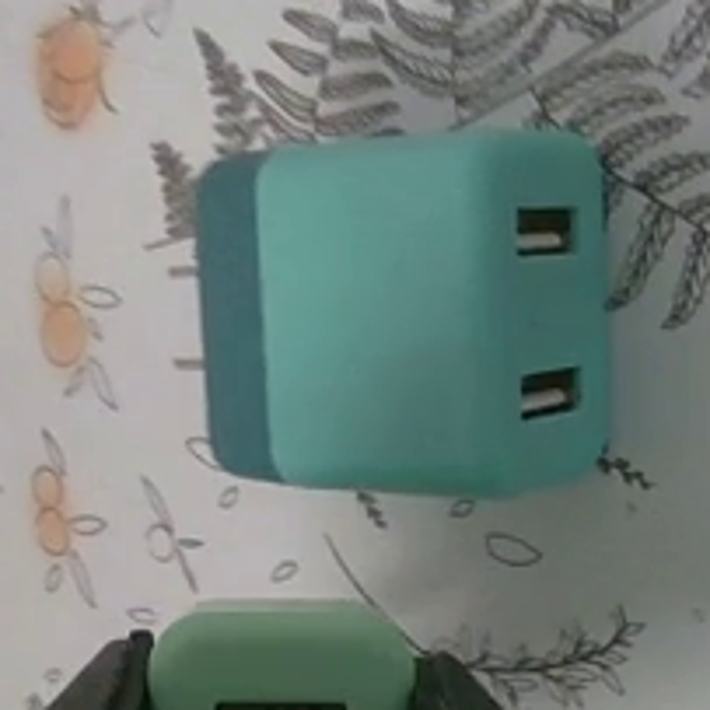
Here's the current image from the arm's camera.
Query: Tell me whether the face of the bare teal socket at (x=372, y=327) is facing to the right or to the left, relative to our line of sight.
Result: Left.
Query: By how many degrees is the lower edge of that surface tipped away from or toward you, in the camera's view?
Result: 4 degrees away.
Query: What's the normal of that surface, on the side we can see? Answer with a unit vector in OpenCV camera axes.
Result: (-0.61, 0.07, -0.79)
